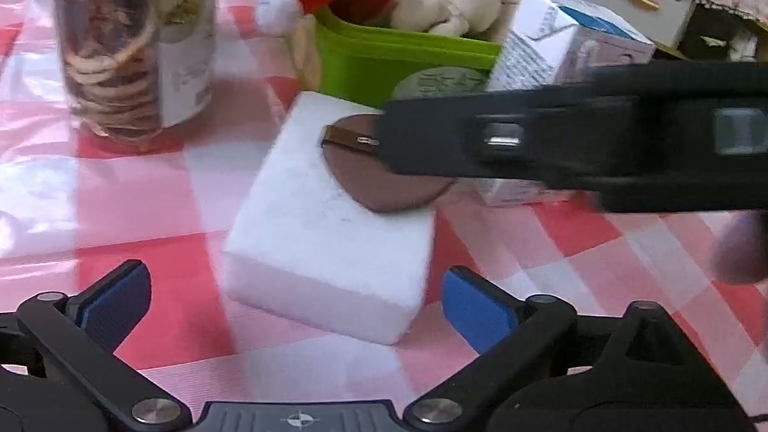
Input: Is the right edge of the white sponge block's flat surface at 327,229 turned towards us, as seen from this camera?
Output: no
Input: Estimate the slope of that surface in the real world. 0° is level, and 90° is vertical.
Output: 6 degrees
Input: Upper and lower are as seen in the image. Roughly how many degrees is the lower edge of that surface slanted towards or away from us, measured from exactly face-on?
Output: 35 degrees towards us
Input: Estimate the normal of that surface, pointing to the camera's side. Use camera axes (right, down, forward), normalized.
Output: (0.24, -0.60, -0.77)
